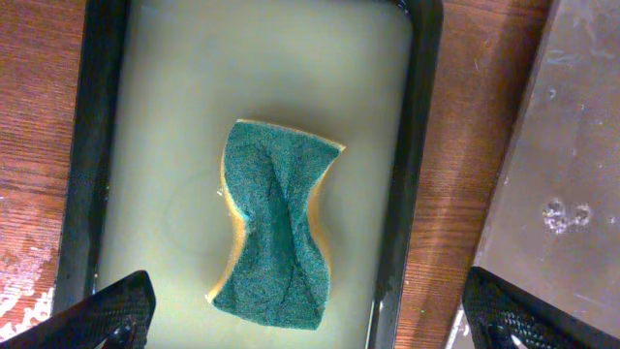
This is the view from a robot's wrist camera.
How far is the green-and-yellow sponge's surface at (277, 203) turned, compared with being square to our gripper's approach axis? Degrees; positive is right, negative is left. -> 4
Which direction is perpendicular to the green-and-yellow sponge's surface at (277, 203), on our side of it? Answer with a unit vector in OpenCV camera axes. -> [0.07, 0.02, -1.00]
